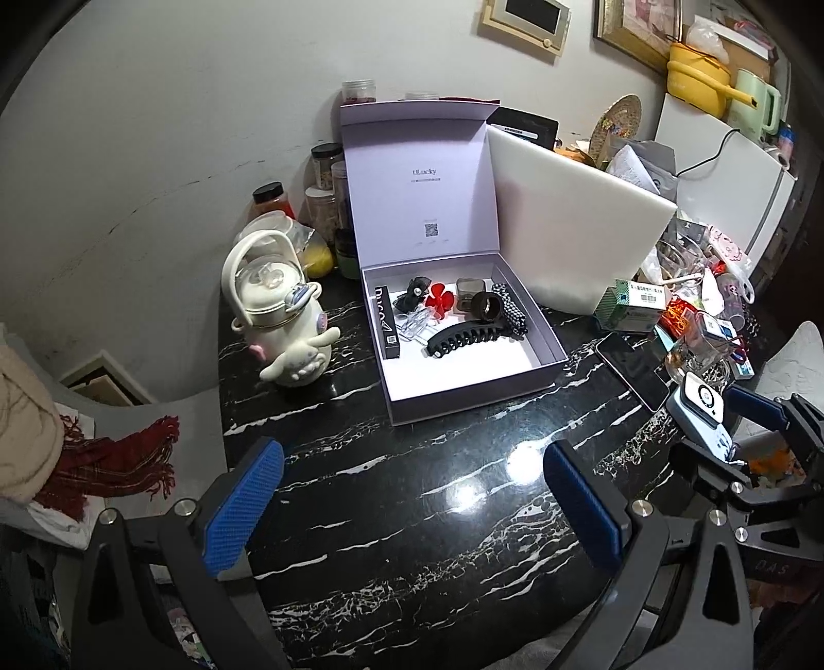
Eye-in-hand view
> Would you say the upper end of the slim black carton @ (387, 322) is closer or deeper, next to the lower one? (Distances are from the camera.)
deeper
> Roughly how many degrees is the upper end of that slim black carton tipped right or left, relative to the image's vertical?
11 degrees left
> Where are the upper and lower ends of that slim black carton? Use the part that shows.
(380, 286) and (394, 359)
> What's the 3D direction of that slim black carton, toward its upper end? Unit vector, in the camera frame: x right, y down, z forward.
[-0.19, -0.75, 0.63]
